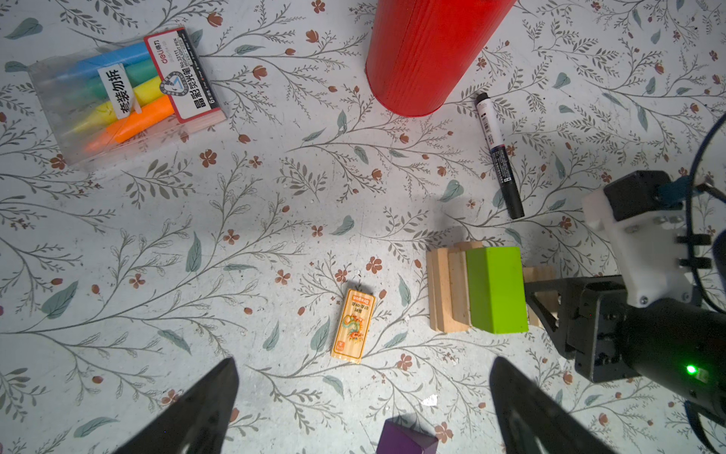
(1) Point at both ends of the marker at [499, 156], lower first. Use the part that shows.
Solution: [517, 218] and [480, 93]
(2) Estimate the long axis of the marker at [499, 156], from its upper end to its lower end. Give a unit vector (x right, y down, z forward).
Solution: [0.24, 0.96, -0.10]
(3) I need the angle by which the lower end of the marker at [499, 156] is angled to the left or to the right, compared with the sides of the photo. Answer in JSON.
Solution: {"direction": "right", "degrees": 17}
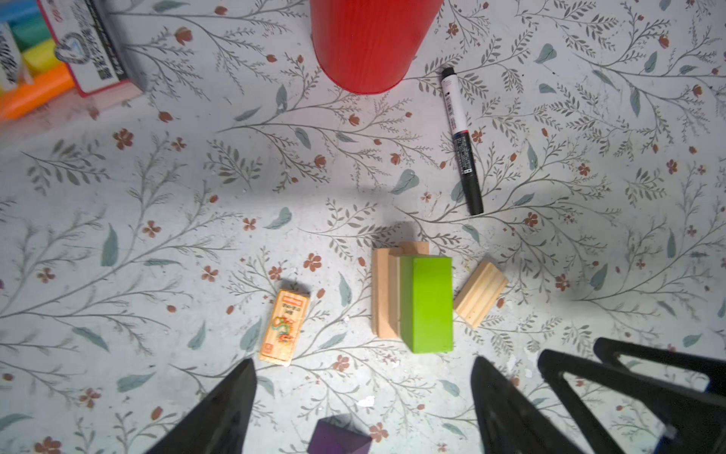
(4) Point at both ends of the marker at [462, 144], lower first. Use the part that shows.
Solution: [476, 215] and [446, 67]
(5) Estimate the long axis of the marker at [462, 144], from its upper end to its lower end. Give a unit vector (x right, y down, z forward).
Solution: [0.21, 0.98, 0.01]
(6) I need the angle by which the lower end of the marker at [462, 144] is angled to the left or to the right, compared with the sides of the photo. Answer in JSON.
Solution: {"direction": "right", "degrees": 11}
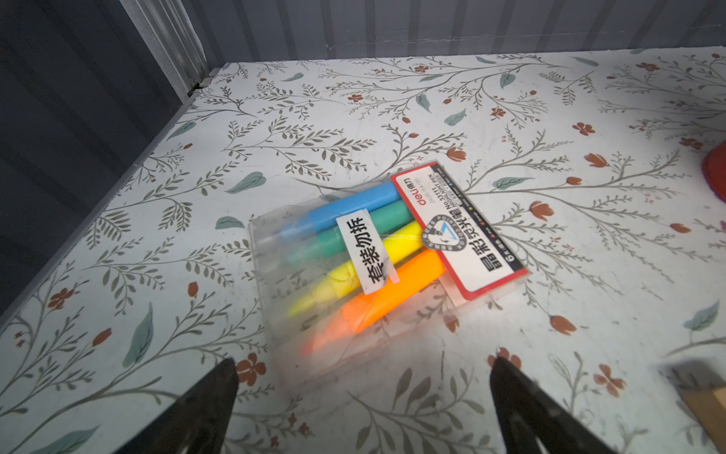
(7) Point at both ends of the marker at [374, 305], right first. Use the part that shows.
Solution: [442, 261] and [302, 353]
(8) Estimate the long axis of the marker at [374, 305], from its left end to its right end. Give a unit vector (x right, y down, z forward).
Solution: [0.86, -0.45, 0.24]
